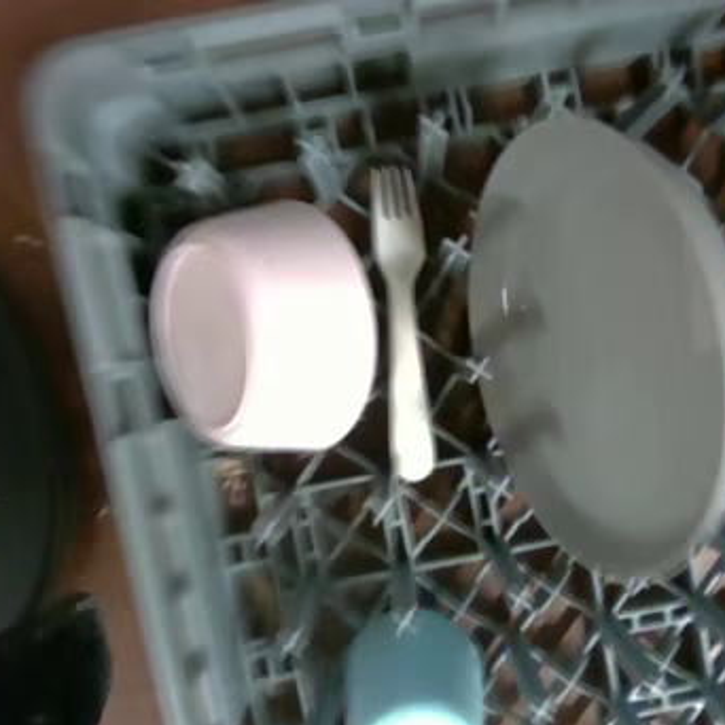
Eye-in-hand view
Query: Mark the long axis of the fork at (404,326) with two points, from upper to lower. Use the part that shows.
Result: (393,167) and (414,480)
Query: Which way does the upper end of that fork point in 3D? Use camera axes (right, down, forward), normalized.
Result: (-0.07, -1.00, 0.01)
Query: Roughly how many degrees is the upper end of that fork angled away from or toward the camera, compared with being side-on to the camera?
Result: 3 degrees away
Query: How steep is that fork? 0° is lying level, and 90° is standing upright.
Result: 1 degree
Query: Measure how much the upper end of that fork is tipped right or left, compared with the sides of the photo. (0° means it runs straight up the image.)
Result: 4 degrees left
